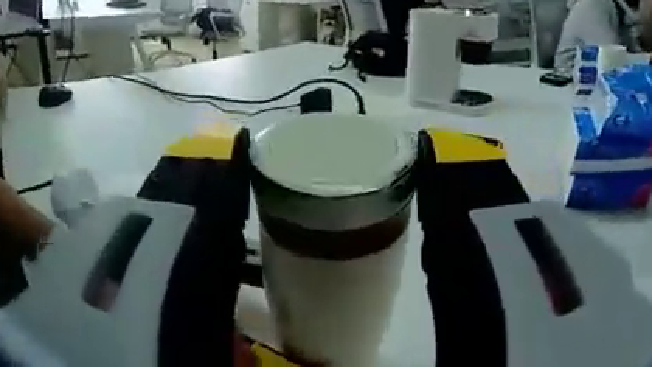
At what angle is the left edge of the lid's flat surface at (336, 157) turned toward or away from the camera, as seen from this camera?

0 degrees

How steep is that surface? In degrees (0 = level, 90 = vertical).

11 degrees

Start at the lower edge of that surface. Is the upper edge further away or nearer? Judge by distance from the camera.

Further away

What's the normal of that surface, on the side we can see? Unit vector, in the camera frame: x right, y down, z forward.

[-0.01, -0.69, -0.73]

